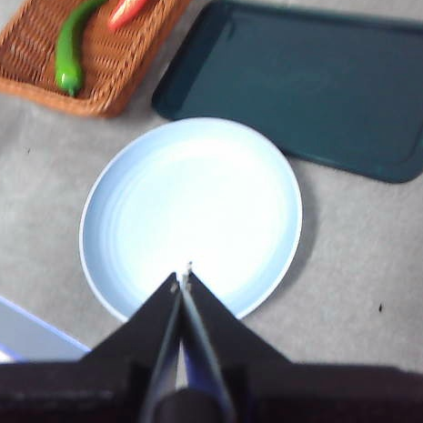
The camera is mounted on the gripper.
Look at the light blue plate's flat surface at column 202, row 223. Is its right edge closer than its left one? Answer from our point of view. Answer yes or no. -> yes
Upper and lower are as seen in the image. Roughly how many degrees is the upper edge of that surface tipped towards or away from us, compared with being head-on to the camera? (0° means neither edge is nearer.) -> away by 21°
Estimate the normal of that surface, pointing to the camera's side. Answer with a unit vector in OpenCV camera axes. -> x=-0.26, y=-0.37, z=-0.89
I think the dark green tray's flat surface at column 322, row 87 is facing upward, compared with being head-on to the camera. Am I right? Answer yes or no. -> yes
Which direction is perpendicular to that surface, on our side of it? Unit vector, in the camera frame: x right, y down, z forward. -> x=-0.25, y=-0.38, z=-0.89
